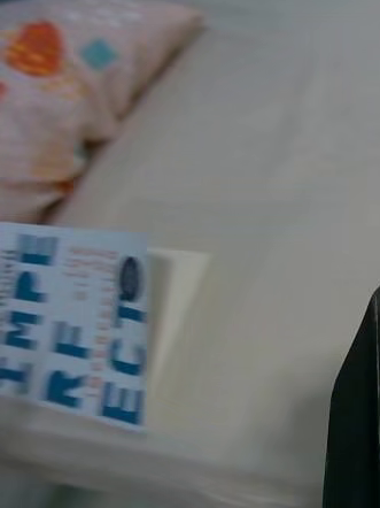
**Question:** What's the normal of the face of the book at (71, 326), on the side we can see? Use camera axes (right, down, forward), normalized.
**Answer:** (-0.64, -0.09, -0.77)

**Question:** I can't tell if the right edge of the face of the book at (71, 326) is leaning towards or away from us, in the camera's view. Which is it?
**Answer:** Towards

